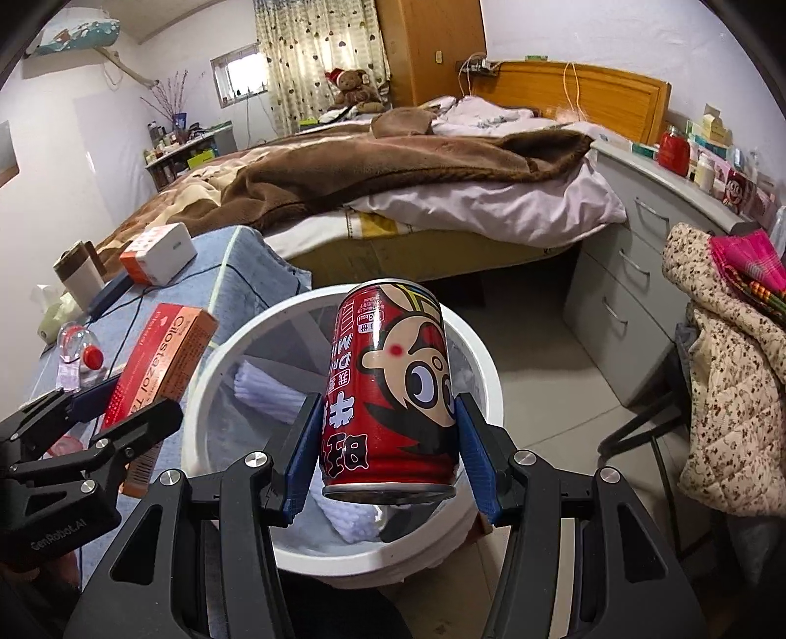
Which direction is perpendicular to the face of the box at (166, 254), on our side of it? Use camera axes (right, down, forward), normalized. (0.93, 0.16, -0.32)
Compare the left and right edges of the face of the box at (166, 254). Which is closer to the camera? Left.
